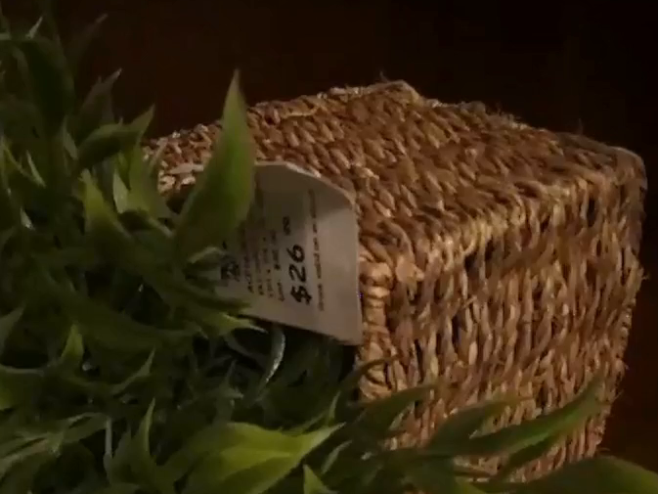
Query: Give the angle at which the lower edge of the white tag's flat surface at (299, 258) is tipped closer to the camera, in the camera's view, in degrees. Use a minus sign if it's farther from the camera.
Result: -4
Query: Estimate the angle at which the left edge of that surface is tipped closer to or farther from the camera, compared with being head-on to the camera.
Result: 12° farther from the camera
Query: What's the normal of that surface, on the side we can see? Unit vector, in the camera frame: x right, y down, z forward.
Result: (-0.18, 0.06, -0.98)
